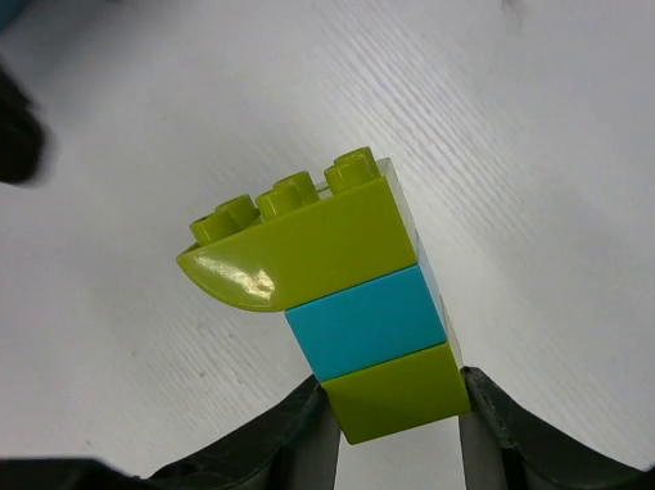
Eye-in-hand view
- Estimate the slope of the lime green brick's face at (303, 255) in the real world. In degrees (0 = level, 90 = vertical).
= 27 degrees.
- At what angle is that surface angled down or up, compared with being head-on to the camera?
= 20 degrees down.
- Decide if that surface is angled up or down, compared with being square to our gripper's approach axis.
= Up.
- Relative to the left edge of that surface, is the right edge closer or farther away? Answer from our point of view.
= Closer.
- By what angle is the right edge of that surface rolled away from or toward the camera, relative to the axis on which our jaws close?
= 2 degrees away.
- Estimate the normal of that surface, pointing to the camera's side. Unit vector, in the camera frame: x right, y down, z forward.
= x=-0.10, y=0.31, z=-0.94
